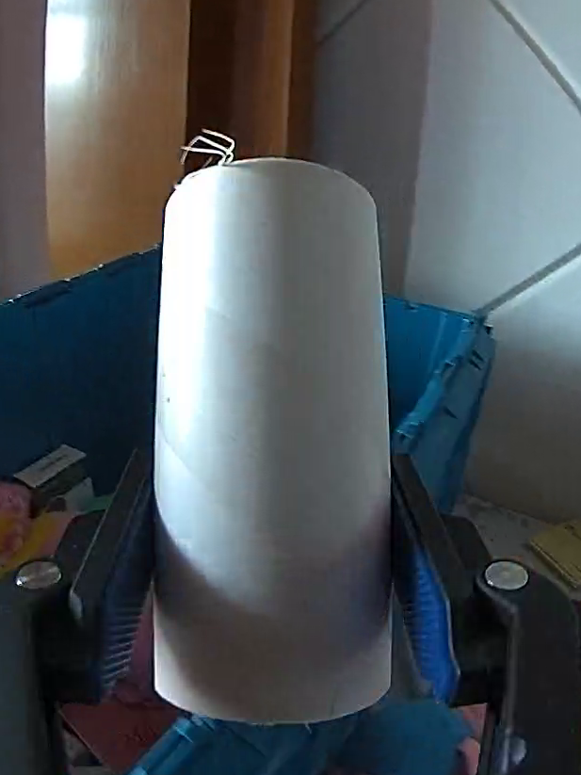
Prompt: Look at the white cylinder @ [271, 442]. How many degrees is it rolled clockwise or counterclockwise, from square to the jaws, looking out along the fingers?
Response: 0°

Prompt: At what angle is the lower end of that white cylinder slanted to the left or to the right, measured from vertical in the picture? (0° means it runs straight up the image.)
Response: 0°

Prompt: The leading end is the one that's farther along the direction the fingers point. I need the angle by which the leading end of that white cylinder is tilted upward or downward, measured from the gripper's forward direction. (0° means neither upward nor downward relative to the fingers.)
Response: Upward by 60°

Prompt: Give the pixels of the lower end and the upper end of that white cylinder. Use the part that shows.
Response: [270, 722] and [270, 159]

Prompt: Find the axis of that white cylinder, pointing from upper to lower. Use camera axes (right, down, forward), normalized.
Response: (0.01, 0.99, -0.15)

